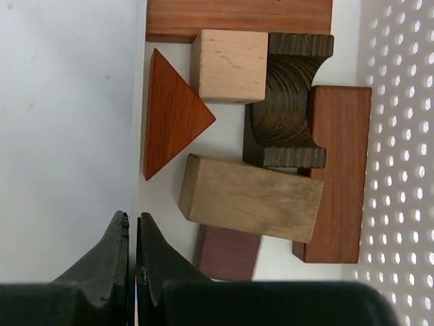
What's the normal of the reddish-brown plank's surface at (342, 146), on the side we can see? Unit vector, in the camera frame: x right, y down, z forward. [0.29, 0.09, -0.95]
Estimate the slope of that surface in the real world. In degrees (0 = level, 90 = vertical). 20°
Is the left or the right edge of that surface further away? right
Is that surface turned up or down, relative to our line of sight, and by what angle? 4° down
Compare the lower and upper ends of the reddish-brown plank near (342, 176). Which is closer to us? upper
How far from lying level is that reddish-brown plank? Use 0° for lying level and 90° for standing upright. 3°
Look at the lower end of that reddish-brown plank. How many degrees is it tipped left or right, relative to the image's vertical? 3° left
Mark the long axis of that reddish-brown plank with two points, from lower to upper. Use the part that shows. (336, 267) and (346, 85)
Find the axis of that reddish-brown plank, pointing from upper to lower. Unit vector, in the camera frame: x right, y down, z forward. [-0.01, 0.99, 0.12]
